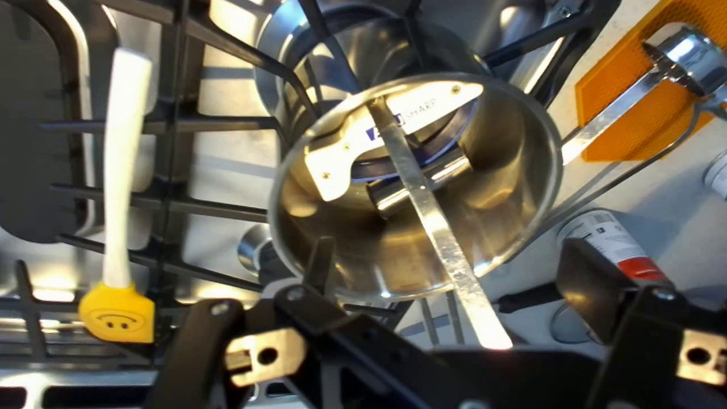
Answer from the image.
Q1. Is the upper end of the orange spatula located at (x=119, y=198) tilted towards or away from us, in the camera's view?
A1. Towards us.

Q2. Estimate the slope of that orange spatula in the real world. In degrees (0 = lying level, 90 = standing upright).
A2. 3°.

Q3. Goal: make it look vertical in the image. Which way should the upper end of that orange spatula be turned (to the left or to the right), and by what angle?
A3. Turn it 3° to the left.

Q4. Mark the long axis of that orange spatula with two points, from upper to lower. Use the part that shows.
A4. (x=126, y=49) and (x=112, y=348)

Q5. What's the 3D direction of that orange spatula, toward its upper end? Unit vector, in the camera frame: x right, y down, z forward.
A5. (0.36, -0.75, -0.55)

